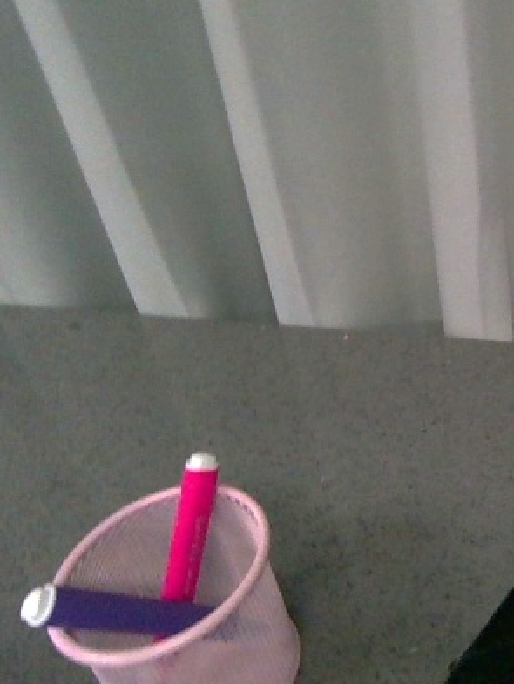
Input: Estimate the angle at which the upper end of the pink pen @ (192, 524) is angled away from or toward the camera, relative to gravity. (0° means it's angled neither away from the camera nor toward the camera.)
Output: 18 degrees away
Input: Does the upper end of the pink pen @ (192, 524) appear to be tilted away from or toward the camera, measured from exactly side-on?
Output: Toward
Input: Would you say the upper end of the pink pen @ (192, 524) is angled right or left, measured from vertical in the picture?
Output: Right
